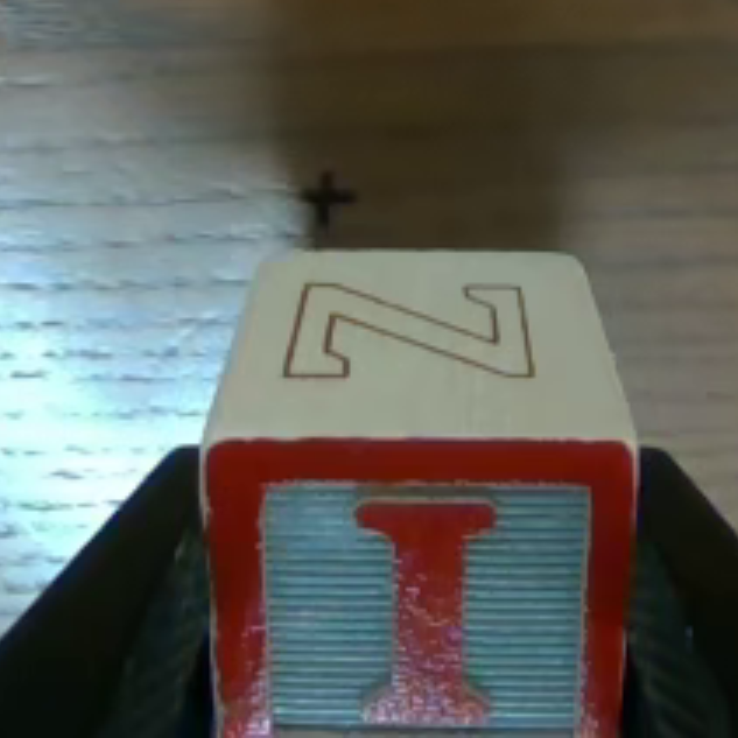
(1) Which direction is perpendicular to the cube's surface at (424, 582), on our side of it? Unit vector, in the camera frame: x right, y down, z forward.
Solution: (-0.03, 0.37, -0.93)
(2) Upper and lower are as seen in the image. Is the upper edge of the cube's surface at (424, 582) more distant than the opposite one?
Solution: nope
